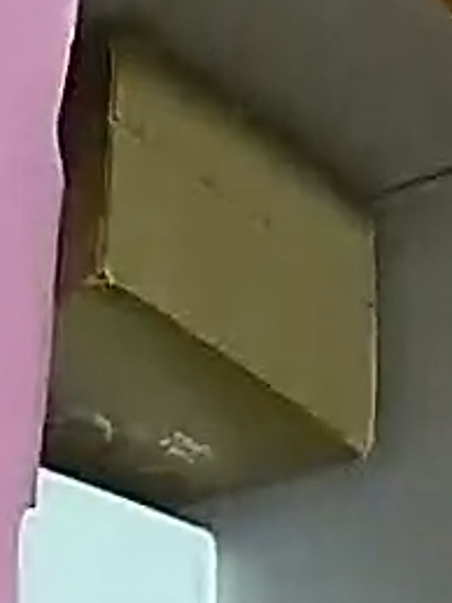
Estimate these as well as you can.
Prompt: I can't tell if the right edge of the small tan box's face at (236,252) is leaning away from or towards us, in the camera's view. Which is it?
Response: away

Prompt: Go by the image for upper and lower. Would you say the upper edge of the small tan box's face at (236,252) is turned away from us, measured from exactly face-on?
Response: yes

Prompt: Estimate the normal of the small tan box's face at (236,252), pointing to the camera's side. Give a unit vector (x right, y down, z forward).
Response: x=0.75, y=-0.26, z=-0.61

